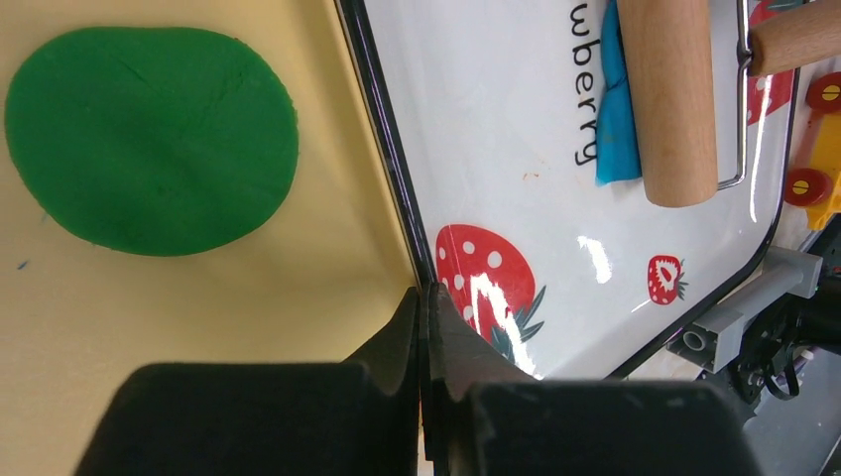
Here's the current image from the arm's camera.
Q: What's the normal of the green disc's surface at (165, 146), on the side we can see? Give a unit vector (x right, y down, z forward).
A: (0.50, 0.30, -0.81)
